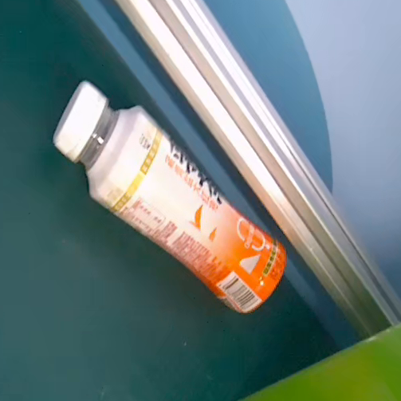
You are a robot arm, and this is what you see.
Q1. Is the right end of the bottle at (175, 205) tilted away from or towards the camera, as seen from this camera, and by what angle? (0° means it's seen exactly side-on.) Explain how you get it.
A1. Ends: right (273, 292); left (66, 108)
Axis, left to right (right, down, forward): [0.74, 0.58, 0.33]
Result: 19 degrees away from the camera

